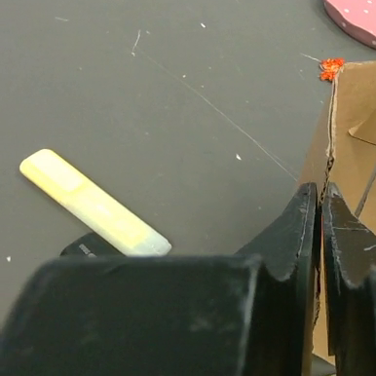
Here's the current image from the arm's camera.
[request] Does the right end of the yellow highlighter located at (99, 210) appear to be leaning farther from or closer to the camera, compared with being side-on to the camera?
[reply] Closer to the camera.
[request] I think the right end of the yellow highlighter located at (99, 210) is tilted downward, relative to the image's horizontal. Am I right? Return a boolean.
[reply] True
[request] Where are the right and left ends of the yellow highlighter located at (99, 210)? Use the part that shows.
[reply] (161, 259) and (30, 155)
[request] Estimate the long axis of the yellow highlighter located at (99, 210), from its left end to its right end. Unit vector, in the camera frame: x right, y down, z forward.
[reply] (0.75, 0.60, -0.26)
